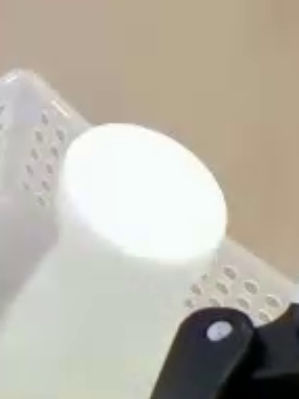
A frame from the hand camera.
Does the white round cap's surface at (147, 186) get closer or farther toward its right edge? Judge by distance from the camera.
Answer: farther
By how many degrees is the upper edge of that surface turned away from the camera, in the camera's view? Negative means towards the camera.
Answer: 44
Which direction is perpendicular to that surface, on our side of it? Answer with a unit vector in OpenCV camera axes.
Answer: x=0.29, y=-0.65, z=-0.70
